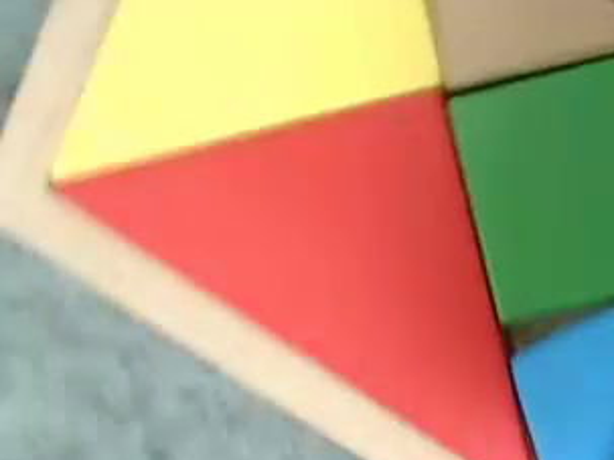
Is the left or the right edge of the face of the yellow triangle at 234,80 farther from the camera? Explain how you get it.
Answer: Normal (right, down, forward): (-0.43, 0.00, -0.90)
Result: the left edge
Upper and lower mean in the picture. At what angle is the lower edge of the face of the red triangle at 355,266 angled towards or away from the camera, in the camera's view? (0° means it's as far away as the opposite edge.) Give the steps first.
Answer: Normal (right, down, forward): (-0.42, 0.02, -0.91)
Result: away from the camera by 3°
